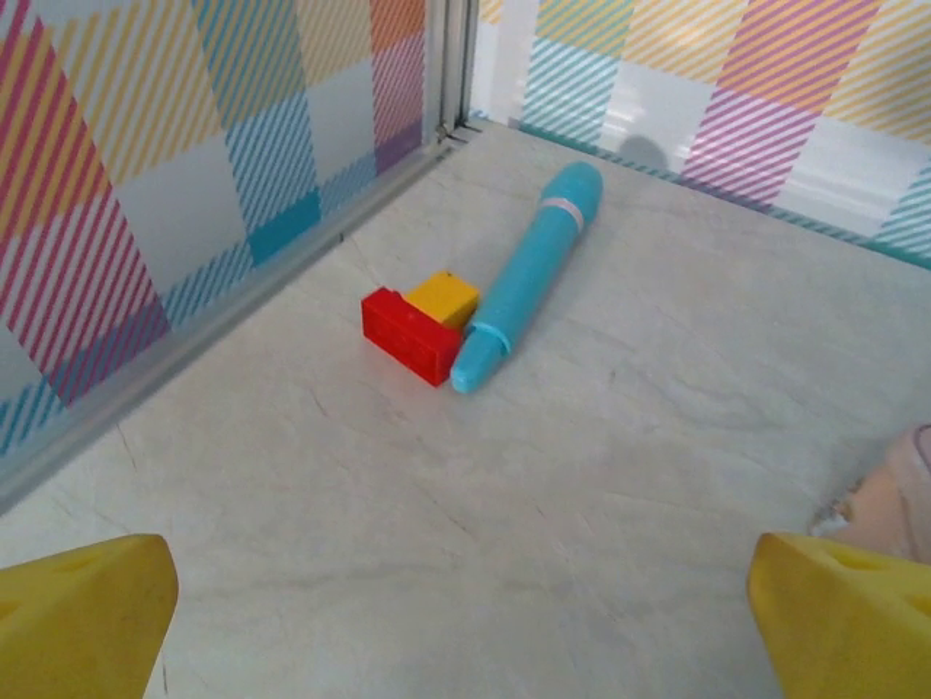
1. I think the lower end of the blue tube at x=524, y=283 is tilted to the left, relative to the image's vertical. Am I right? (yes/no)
Yes.
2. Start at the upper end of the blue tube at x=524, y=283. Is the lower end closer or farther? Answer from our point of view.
Closer.
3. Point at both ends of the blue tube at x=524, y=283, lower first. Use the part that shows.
x=462, y=393 and x=591, y=166
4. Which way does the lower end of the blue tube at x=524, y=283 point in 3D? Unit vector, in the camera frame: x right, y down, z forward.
[-0.42, 0.70, -0.58]
